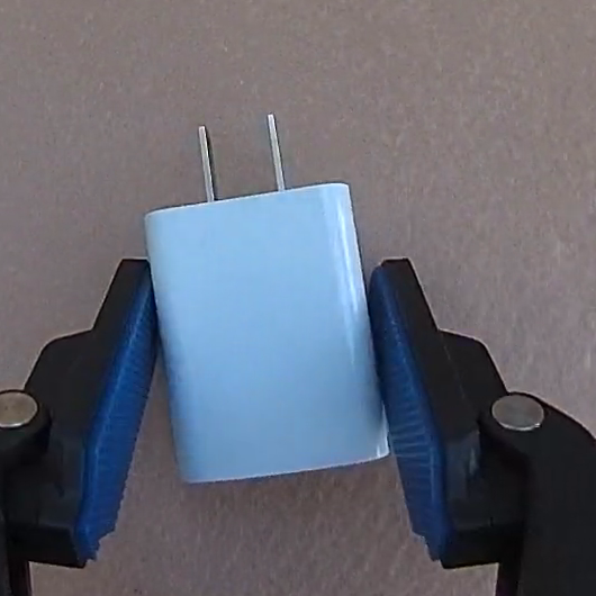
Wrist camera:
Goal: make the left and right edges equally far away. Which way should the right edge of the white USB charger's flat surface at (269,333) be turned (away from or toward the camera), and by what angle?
Turn it 4° away from the camera

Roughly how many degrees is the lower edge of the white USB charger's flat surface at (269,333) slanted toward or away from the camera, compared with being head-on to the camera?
4° away

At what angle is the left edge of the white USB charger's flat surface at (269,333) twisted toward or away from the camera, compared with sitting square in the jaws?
4° away

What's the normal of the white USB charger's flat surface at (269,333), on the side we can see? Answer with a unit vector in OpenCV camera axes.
x=-0.02, y=0.03, z=-1.00

